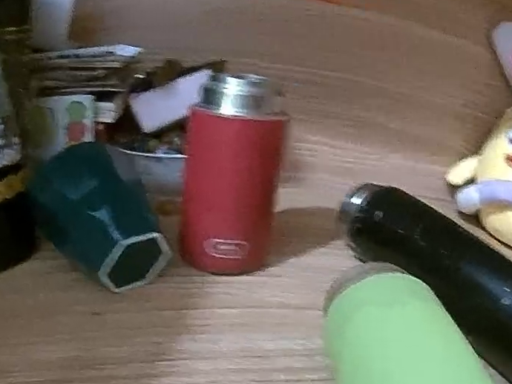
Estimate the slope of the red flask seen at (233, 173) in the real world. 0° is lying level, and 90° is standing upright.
88°

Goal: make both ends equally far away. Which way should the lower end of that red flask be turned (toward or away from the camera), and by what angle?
turn it toward the camera by 16°

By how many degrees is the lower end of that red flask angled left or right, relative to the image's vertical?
left by 9°

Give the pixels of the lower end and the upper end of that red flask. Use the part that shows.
(218, 273) and (250, 75)

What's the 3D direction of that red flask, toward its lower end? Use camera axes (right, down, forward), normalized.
[-0.16, 0.94, 0.30]

